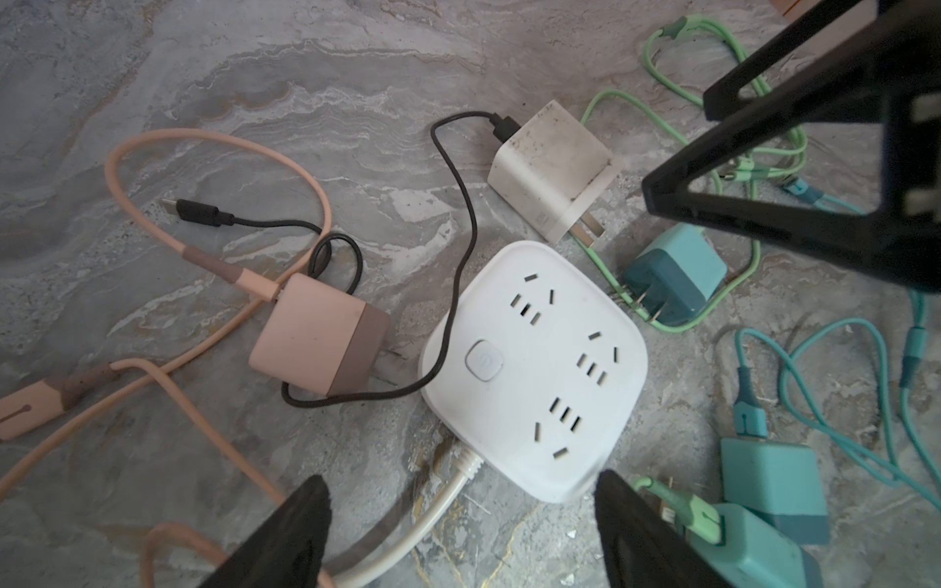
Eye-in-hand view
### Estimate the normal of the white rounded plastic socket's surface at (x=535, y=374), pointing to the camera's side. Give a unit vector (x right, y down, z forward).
x=0.23, y=-0.26, z=-0.94

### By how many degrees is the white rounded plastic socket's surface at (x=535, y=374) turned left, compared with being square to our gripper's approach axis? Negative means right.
-15

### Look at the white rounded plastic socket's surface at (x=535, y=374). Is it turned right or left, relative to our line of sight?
Right

